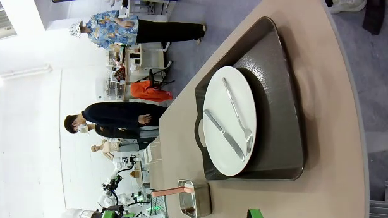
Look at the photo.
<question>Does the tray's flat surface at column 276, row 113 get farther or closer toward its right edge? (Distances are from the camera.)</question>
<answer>closer</answer>
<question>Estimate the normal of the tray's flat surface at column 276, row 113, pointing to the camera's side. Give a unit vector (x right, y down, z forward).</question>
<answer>x=-0.91, y=-0.01, z=-0.42</answer>
